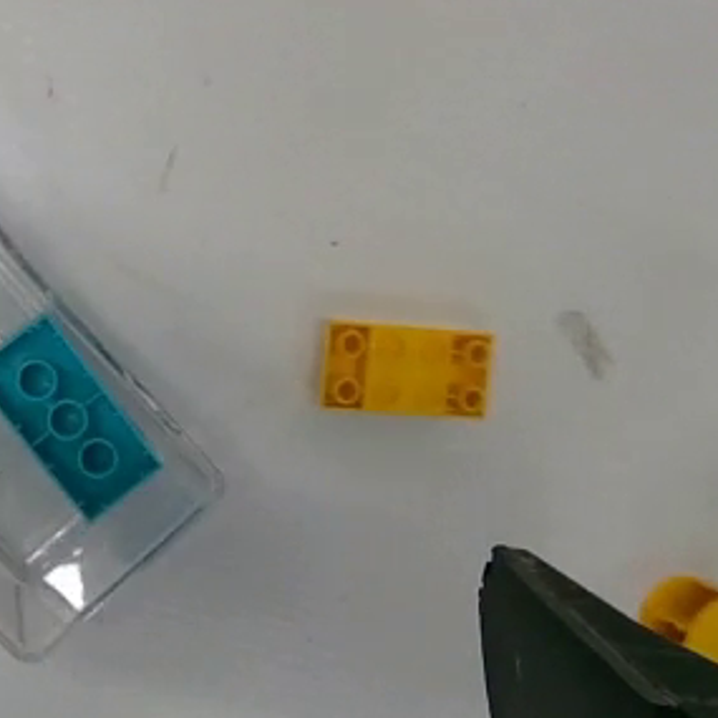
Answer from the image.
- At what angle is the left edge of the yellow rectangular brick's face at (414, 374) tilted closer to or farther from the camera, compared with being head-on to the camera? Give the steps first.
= Normal (right, down, forward): x=0.38, y=0.02, z=-0.92
Result: 26° closer to the camera
